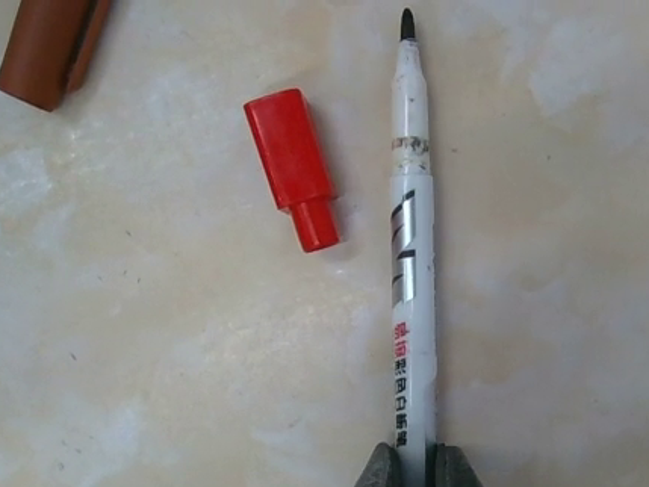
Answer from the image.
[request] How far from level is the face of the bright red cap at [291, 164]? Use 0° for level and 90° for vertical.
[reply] 5°
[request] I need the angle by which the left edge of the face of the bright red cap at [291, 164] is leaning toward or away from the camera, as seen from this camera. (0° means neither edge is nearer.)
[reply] 7° away from the camera
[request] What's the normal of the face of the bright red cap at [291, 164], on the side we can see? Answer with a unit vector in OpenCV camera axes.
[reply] [-0.07, 0.02, -1.00]
